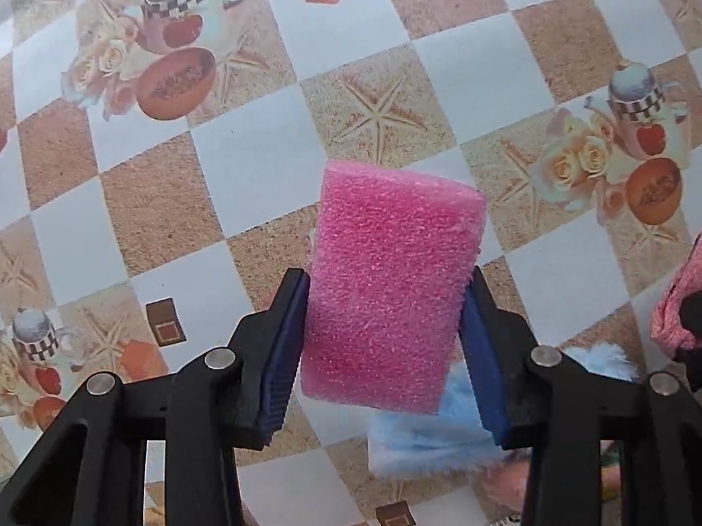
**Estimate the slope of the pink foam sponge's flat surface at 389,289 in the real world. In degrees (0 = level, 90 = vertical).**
10°

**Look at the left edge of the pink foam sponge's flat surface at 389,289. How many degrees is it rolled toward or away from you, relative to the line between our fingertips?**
0°

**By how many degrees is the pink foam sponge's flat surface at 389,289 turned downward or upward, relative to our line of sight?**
downward by 19°

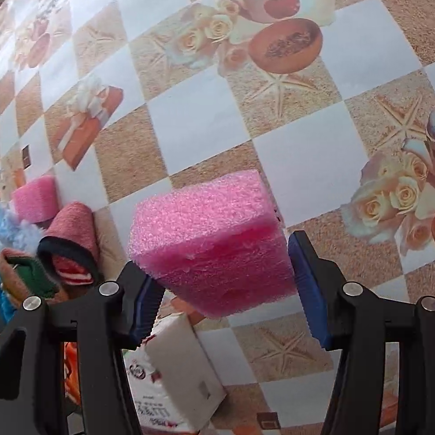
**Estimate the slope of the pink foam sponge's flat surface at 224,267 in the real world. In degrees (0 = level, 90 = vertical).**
47°

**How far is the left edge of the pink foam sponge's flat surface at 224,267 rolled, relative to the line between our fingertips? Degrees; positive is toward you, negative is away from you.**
12

